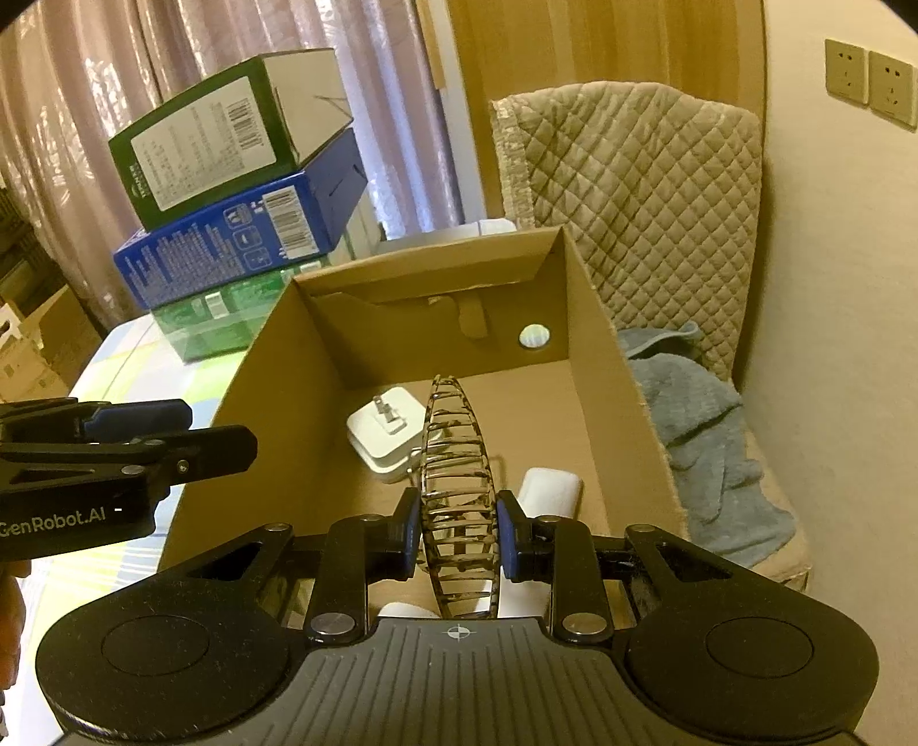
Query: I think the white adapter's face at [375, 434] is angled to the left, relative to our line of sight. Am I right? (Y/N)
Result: Y
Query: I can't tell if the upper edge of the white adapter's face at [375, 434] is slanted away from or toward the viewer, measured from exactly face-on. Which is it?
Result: away from the viewer
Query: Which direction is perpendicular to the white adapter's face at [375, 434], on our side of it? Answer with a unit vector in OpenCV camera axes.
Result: [-0.18, -0.63, -0.75]
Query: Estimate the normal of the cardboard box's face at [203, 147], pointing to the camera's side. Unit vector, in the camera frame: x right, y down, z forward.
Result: [0.02, 0.69, -0.72]
